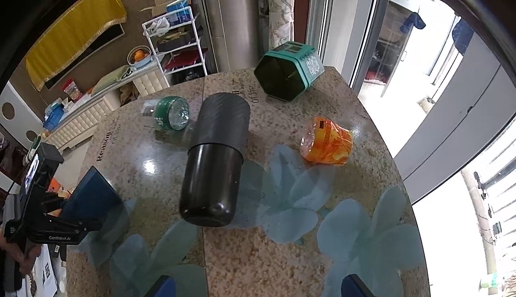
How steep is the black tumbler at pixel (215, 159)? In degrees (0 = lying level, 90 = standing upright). 8°.
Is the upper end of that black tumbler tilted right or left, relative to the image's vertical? Right.
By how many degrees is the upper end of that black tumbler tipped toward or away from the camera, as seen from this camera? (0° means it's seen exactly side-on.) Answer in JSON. {"direction": "away", "degrees": 28}
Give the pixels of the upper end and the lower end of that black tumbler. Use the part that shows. (230, 93) and (205, 226)
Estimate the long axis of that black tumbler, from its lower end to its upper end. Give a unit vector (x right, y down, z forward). x=0.08, y=-0.86, z=0.50
